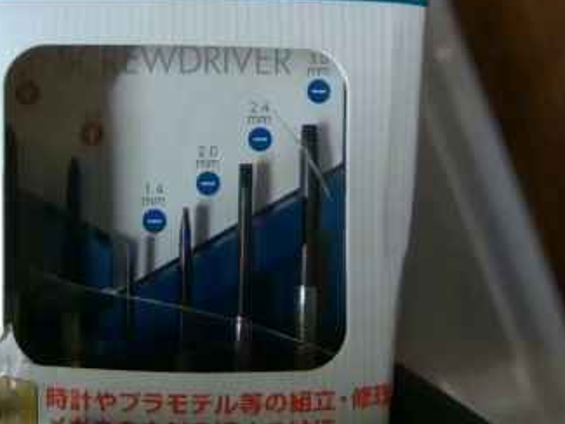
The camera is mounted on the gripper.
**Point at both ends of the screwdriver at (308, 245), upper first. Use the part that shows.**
(310, 125) and (305, 368)

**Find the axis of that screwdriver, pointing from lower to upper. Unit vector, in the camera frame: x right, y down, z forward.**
[0.02, -1.00, 0.08]

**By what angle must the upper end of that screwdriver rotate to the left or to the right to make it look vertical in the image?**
turn it 1° left

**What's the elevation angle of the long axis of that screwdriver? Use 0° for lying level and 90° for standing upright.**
14°

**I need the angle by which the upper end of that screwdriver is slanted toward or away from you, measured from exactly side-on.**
2° away

